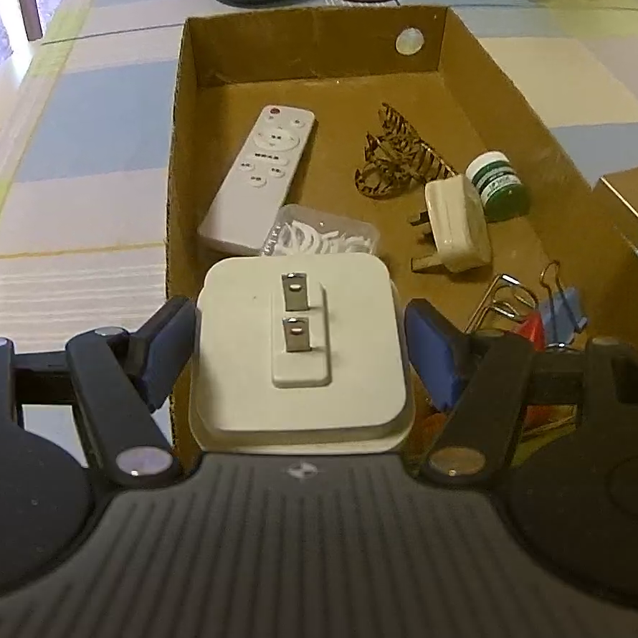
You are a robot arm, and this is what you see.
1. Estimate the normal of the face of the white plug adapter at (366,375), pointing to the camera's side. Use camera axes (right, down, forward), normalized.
(-0.02, -0.59, -0.80)
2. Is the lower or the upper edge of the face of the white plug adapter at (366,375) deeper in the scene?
Upper
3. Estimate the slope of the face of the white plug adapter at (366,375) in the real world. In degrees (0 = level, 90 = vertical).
5 degrees
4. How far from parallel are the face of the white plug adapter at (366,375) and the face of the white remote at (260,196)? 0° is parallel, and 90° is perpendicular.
4 degrees
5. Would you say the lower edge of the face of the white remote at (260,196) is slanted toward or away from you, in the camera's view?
Toward
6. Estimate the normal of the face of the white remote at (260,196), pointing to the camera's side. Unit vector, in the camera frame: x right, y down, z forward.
(0.05, -0.61, -0.79)
